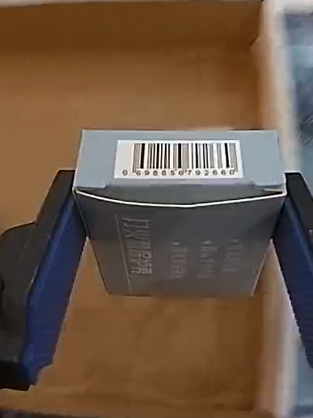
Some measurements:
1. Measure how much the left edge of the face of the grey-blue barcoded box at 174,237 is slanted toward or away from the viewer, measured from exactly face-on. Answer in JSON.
{"direction": "away", "degrees": 3}
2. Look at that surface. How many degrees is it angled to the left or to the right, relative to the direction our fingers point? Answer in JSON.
{"direction": "left", "degrees": 2}
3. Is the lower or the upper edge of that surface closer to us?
The upper edge.
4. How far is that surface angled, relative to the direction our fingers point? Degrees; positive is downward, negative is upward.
22
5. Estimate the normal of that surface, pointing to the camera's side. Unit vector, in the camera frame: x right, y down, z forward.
(-0.06, 0.81, -0.59)
